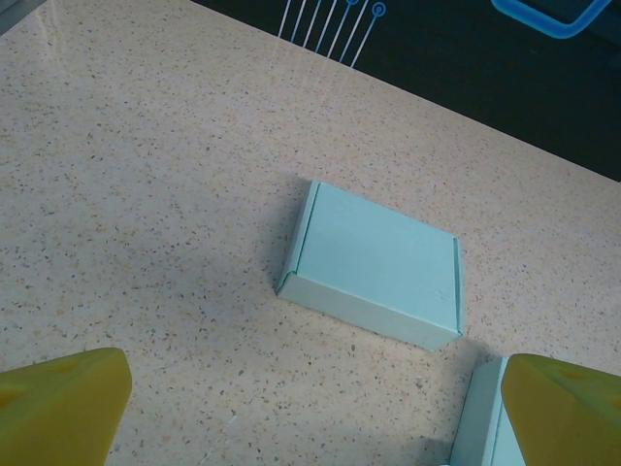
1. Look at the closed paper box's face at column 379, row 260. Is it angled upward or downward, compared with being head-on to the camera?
Up
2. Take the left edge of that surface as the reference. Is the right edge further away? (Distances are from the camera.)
Yep
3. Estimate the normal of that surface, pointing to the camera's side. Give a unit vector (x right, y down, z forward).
x=0.32, y=-0.52, z=-0.79
